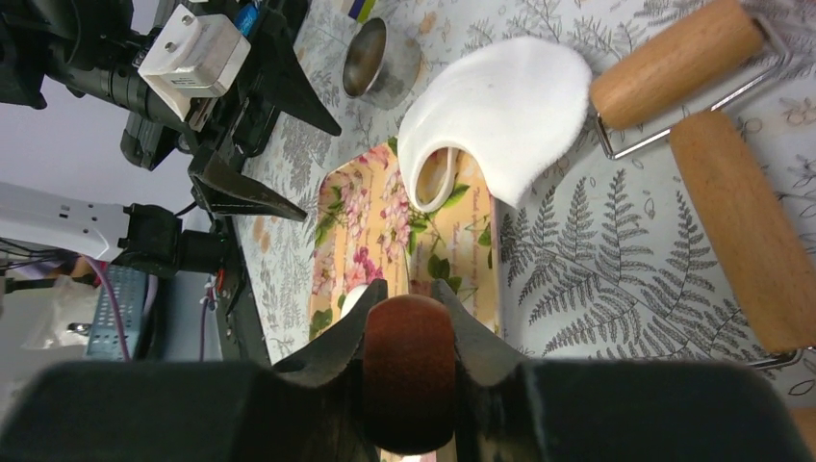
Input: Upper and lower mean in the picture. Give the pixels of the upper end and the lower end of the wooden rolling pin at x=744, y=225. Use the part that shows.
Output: x=695, y=113 and x=799, y=350
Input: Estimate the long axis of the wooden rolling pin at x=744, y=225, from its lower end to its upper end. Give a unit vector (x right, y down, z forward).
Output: (-0.09, -0.92, 0.39)
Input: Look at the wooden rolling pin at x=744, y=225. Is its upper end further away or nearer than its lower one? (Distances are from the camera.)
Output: further away
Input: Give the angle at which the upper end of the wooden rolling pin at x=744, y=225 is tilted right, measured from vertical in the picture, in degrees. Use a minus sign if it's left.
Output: -24
